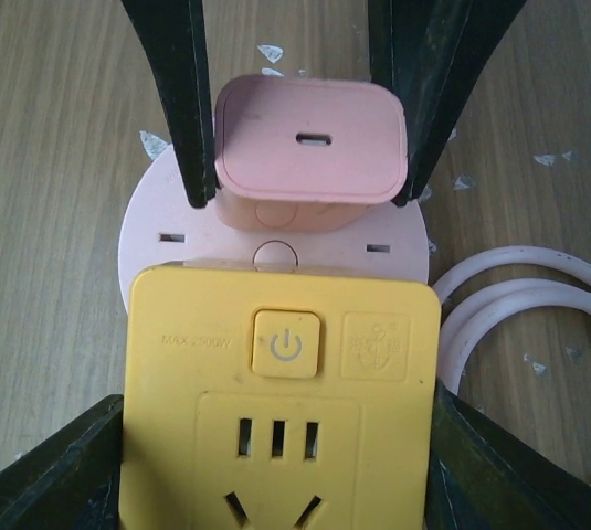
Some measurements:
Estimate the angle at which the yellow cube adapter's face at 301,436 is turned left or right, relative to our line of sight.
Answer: Right by 5°
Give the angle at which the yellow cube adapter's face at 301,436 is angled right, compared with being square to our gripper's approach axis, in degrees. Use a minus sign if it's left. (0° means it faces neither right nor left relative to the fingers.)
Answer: 2
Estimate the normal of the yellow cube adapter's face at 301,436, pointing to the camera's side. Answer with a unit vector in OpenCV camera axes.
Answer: [0.07, -0.05, -1.00]
